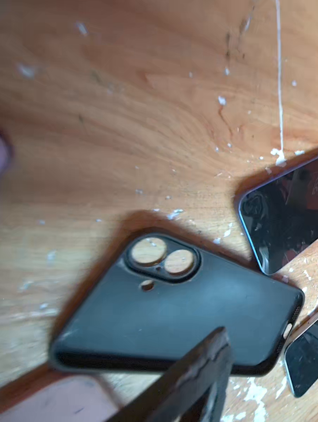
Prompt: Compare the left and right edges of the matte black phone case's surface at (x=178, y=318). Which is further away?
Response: The right edge.

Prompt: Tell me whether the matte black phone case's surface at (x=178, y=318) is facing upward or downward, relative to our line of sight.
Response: Downward.

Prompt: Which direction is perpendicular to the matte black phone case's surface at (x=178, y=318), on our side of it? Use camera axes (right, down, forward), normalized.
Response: x=0.18, y=0.20, z=-0.96

